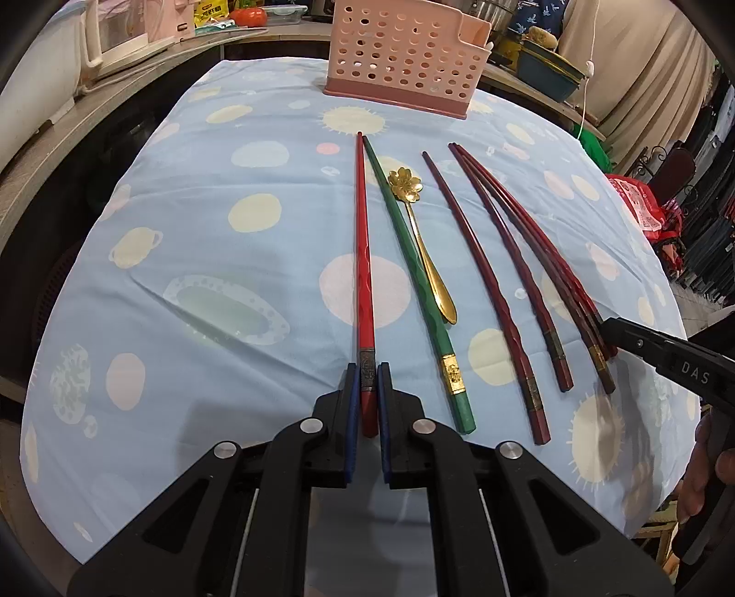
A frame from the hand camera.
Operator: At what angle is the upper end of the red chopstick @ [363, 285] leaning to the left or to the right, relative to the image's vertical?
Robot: To the left by 2°
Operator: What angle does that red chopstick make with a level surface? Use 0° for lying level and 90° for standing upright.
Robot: 1°
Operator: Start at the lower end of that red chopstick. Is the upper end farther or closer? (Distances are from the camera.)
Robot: Farther
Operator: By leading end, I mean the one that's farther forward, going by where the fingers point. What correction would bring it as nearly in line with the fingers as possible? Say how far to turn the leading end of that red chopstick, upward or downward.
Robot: Turn it downward by 45°
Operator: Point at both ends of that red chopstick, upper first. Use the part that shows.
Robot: [358, 132] and [369, 437]
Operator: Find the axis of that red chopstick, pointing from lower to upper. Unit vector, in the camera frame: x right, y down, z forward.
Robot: x=-0.04, y=-0.87, z=0.49
